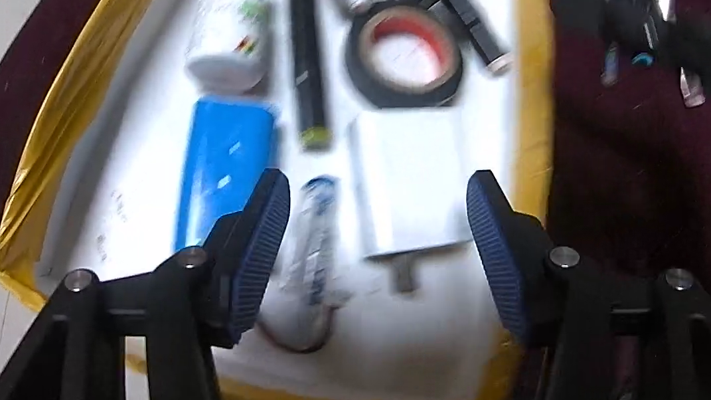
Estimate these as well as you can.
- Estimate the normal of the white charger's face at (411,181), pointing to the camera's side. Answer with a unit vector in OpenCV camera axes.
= x=0.19, y=-0.18, z=-0.96
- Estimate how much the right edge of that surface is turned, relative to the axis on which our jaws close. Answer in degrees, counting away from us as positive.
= 13
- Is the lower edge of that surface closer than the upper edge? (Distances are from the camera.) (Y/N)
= Y
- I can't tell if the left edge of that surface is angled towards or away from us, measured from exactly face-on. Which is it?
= Towards
